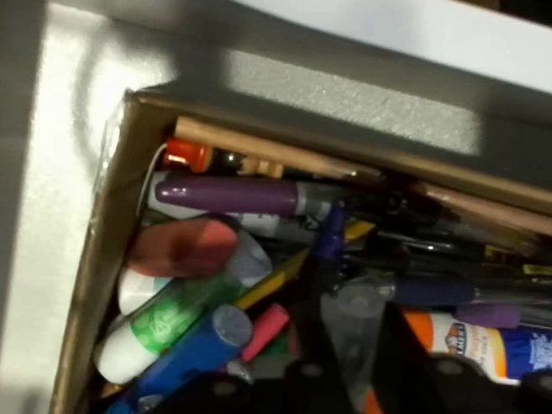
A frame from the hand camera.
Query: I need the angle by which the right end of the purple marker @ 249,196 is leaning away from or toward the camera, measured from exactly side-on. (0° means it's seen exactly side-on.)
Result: away from the camera by 6°
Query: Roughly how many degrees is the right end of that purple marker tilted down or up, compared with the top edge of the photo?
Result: down by 4°
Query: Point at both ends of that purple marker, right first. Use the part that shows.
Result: 344,202 and 154,190
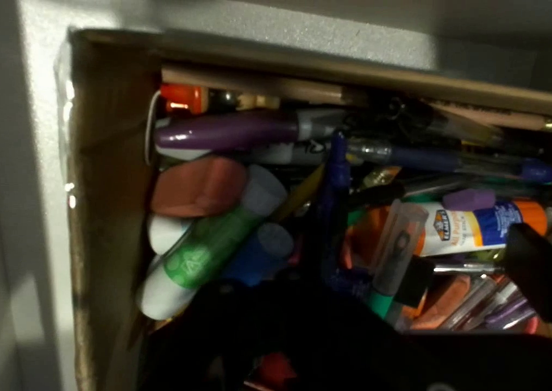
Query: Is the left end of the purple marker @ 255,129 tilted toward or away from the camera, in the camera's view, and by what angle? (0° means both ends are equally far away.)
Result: toward the camera by 3°
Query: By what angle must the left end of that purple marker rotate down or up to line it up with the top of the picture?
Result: turn it up by 6°
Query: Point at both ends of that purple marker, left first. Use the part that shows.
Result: 154,139 and 346,120
